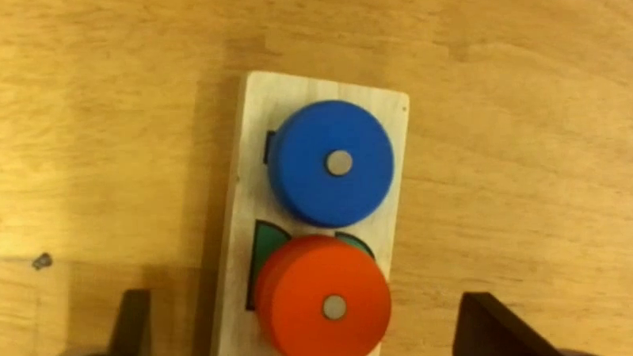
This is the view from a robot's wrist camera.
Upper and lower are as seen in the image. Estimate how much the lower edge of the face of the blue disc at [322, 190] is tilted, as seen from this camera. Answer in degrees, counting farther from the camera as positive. 2
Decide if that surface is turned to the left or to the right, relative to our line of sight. right
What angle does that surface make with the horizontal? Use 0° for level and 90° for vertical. 5 degrees
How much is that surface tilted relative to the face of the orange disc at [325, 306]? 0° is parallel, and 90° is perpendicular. 4 degrees
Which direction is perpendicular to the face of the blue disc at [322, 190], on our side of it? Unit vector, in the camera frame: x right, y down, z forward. x=0.27, y=0.01, z=-0.96
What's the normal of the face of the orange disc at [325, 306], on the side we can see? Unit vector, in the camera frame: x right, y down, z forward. x=0.33, y=-0.01, z=-0.94
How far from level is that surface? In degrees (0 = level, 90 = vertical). 2 degrees
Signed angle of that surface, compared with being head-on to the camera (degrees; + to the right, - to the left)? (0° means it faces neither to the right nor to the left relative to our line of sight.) 20
